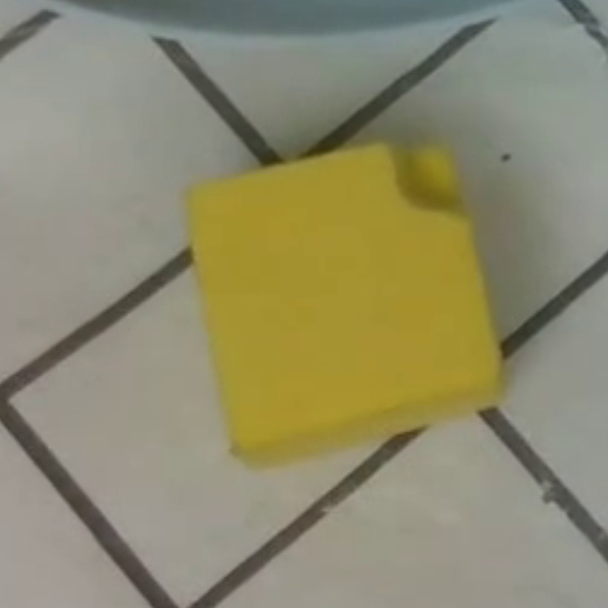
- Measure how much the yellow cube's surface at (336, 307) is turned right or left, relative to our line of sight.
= Left by 3 degrees.
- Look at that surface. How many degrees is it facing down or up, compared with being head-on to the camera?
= Up by 6 degrees.
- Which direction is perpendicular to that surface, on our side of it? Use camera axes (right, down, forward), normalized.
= x=-0.07, y=-0.11, z=-0.99
